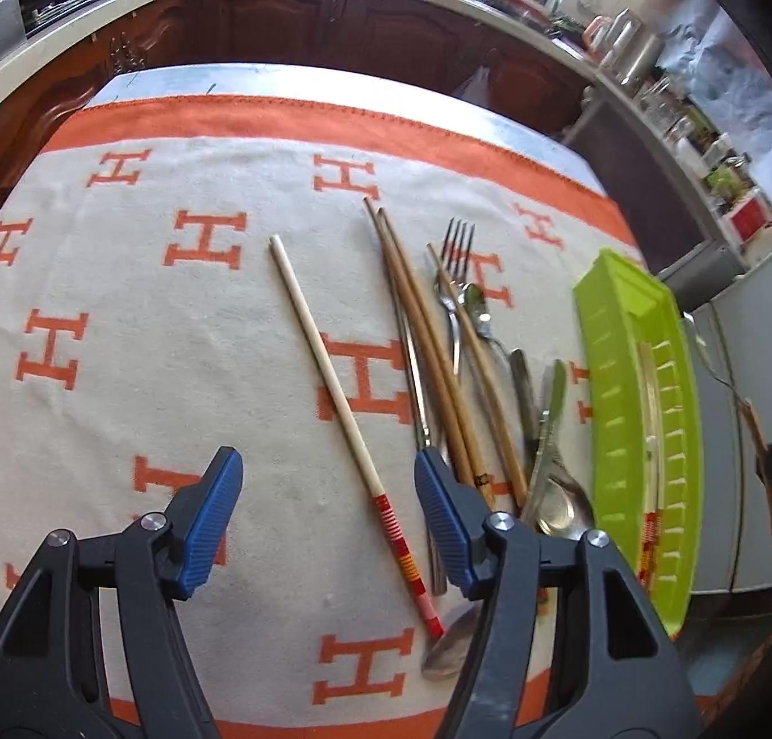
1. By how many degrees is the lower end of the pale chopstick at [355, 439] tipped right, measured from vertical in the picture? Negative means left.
22
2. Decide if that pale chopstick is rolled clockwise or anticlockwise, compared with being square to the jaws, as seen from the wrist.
Anticlockwise.
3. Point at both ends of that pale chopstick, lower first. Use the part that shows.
[438, 638] and [272, 235]
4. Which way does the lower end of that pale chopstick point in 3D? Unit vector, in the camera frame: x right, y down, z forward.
(0.40, 0.90, -0.18)
